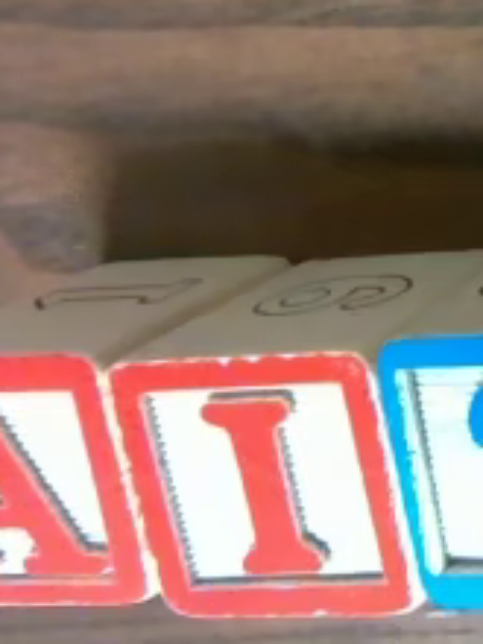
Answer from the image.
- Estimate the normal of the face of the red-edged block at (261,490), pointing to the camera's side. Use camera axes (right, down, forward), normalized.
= [-0.60, 0.36, -0.72]
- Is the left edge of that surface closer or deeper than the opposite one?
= deeper
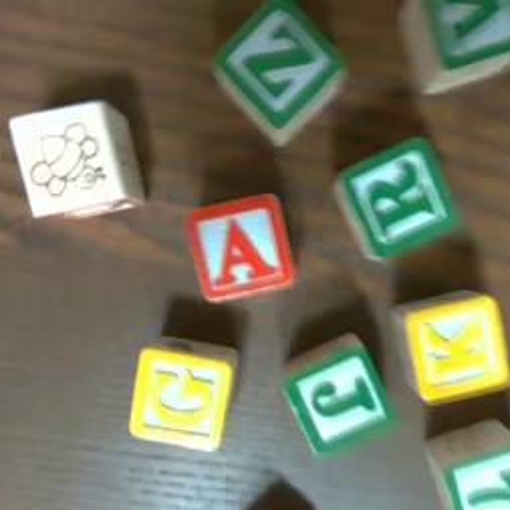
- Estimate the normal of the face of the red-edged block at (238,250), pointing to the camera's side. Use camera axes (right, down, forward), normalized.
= [-0.07, 0.04, -1.00]
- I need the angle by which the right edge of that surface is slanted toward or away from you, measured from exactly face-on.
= toward by 5 degrees
